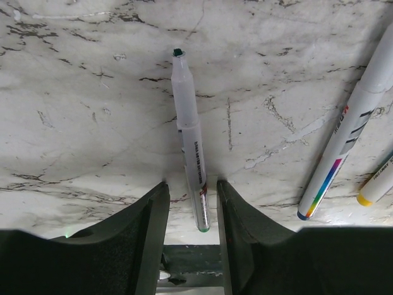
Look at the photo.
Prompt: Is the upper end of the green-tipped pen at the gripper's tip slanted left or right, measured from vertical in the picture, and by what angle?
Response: left by 8 deg

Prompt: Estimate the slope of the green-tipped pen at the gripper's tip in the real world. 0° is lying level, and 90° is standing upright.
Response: 2 deg

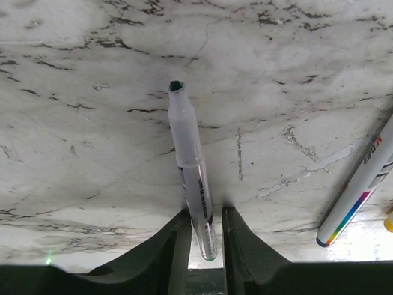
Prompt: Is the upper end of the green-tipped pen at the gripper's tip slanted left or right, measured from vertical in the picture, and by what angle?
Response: left by 11 deg

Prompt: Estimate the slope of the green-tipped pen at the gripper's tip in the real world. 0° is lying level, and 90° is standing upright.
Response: 3 deg

